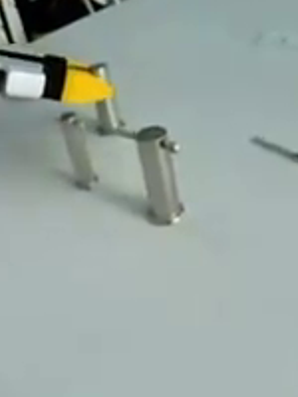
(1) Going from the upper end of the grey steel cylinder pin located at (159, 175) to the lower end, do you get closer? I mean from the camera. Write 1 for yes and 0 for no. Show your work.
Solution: Ends: lower (166, 224); upper (152, 126)
Axis, upper to lower (right, down, forward): (0.13, 0.77, 0.63)
Result: 0
